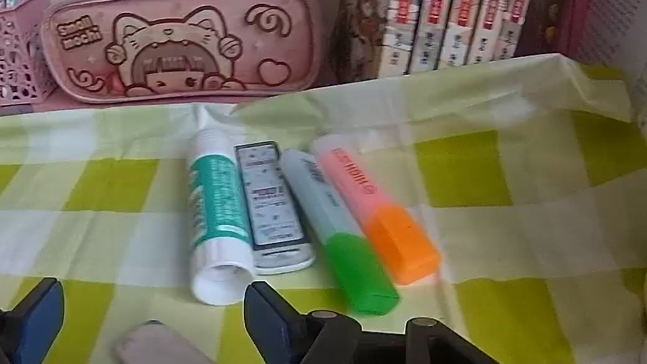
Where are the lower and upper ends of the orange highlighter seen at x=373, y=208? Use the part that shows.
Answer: x=425, y=281 and x=318, y=138
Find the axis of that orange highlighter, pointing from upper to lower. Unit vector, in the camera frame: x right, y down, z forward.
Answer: [0.42, 0.57, -0.71]
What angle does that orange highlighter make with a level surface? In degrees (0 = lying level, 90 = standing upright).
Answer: 0 degrees
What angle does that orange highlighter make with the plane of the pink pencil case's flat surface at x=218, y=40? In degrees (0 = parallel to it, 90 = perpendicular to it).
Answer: 73 degrees
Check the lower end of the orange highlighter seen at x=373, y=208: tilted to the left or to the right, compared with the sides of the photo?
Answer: right
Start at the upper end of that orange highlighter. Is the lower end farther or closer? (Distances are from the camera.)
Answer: closer
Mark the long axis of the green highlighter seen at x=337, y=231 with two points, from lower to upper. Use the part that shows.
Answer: x=380, y=316 and x=290, y=148
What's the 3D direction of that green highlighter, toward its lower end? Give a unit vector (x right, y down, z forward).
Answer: [0.37, 0.60, -0.71]
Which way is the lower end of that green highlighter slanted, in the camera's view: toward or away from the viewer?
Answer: toward
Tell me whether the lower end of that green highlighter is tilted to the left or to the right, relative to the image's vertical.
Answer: right
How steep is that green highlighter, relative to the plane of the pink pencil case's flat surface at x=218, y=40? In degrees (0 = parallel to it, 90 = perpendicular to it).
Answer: 75 degrees
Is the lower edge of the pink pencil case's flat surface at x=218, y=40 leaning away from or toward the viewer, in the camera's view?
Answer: away
